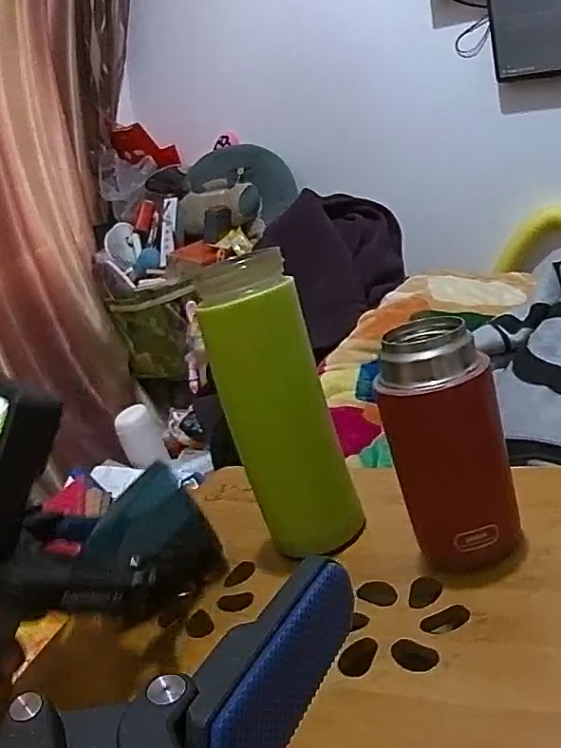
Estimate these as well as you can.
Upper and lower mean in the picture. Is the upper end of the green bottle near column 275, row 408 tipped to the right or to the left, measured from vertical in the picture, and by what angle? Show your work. Ends: upper column 236, row 259; lower column 328, row 554
Result: Left by 17°.
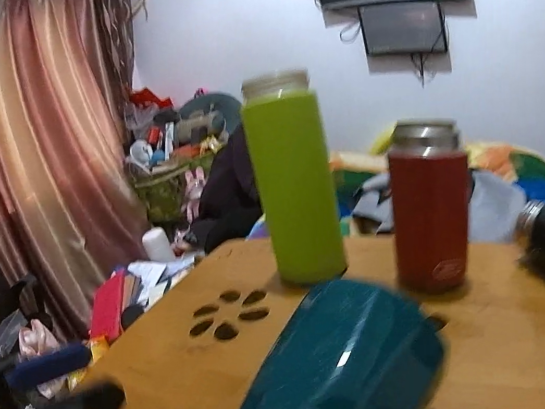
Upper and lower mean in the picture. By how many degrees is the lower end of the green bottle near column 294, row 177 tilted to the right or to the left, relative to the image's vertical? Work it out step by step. Ends: lower column 316, row 282; upper column 272, row 74
Result: Right by 12°.
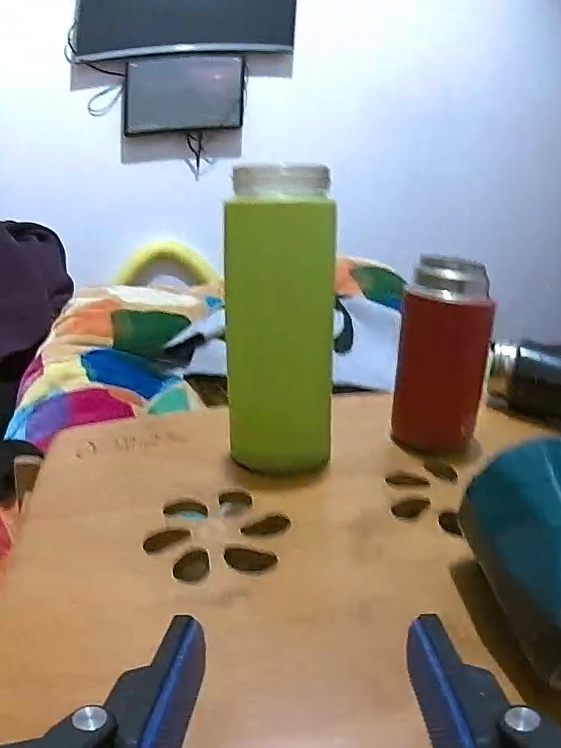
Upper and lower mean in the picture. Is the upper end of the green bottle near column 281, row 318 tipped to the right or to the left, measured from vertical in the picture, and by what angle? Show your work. Ends: upper column 281, row 164; lower column 283, row 474
Result: 0°.
